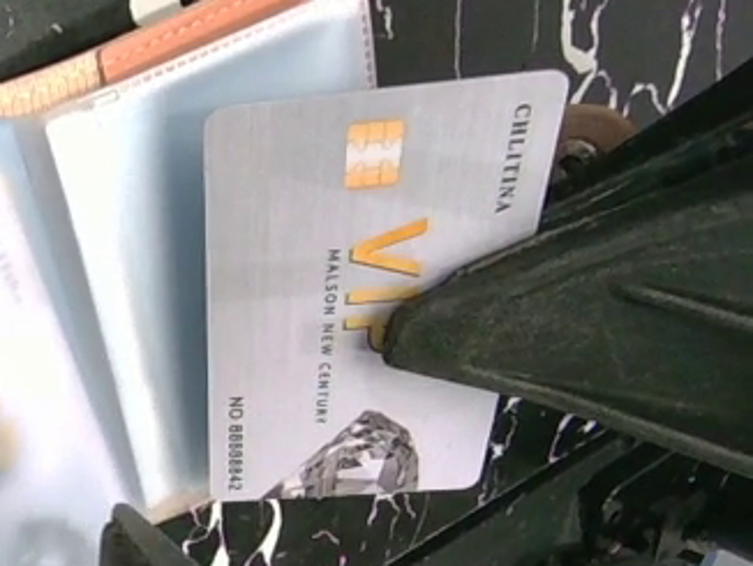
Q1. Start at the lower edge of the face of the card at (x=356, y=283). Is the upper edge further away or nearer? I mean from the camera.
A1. Nearer.

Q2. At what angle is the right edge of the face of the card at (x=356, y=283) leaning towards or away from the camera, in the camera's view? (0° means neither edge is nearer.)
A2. Away by 18°.

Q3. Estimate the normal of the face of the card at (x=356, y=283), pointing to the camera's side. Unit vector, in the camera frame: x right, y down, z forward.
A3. [0.29, 0.48, -0.83]

